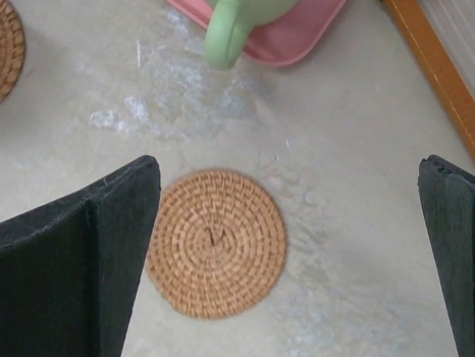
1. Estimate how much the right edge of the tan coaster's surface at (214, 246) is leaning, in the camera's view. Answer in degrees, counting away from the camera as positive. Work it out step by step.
Normal (right, down, forward): [-0.04, 0.04, -1.00]
Result: -5
